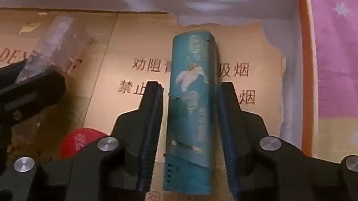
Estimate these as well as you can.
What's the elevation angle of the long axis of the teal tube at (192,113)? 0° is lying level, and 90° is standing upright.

1°.

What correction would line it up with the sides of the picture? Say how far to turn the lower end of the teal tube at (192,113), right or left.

Turn it 3° right.

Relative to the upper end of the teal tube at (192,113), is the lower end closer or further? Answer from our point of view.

Closer.

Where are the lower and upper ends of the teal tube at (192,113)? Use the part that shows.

(187,195) and (196,30)

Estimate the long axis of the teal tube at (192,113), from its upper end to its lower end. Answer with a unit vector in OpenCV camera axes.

x=-0.07, y=0.95, z=-0.31

